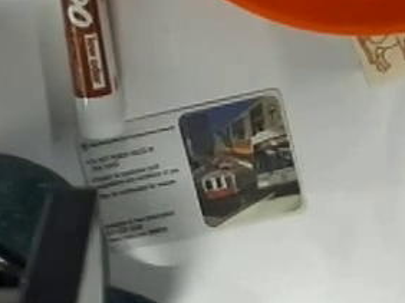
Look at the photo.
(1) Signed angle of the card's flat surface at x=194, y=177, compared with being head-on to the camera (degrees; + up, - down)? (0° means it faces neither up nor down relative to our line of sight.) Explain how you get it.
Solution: Normal (right, down, forward): [-0.05, 0.35, -0.94]
Result: -22
